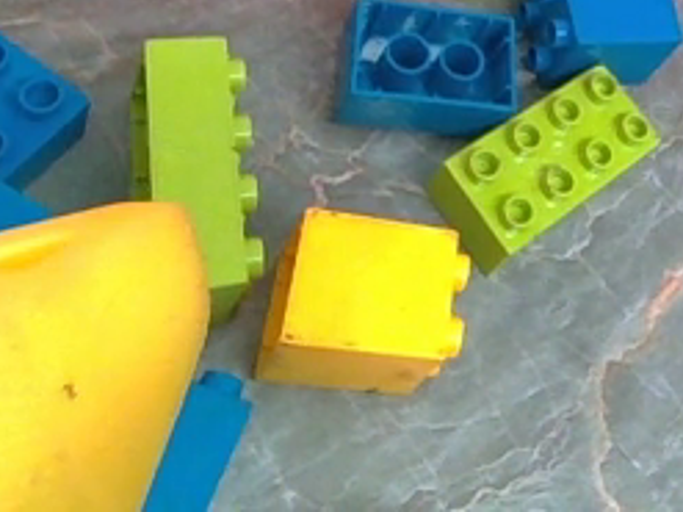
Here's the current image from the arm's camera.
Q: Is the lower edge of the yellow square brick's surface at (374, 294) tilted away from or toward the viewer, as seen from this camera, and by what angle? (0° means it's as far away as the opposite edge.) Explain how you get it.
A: Normal (right, down, forward): x=0.22, y=-0.30, z=-0.93
Result: 16 degrees toward the viewer.
